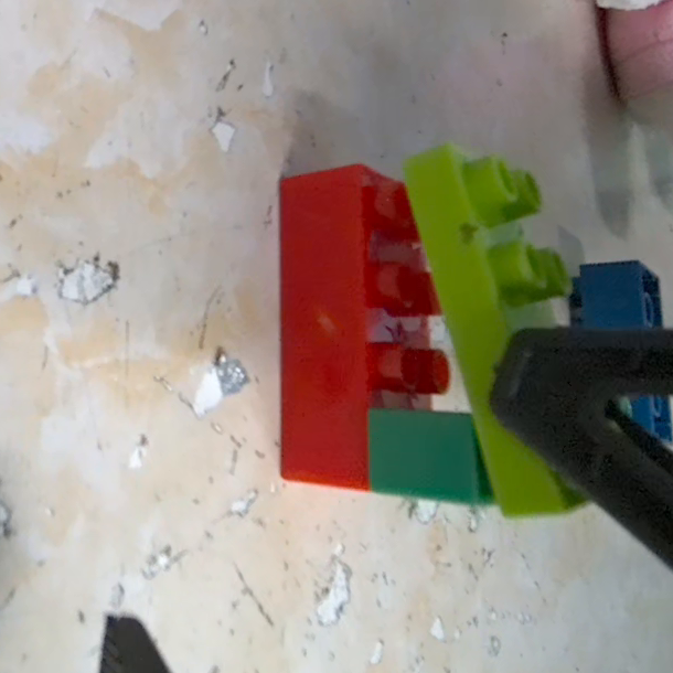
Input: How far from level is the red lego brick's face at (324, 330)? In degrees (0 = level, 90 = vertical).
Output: 90°
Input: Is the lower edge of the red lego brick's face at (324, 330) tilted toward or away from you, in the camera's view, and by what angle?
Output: 7° toward
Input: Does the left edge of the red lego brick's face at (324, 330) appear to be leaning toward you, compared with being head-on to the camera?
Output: no
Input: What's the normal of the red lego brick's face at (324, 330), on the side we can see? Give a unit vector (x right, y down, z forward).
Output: x=-0.46, y=-0.10, z=-0.88
